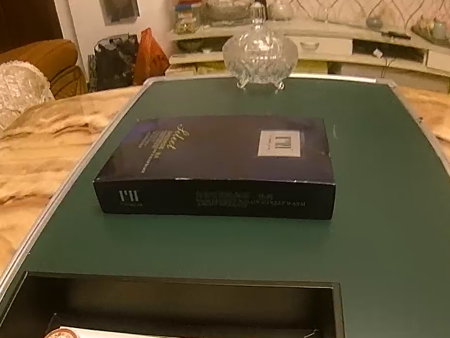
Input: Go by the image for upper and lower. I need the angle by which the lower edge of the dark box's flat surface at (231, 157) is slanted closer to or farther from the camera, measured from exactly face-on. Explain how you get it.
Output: Normal (right, down, forward): (-0.08, -0.84, -0.54)
Result: closer to the camera by 59°
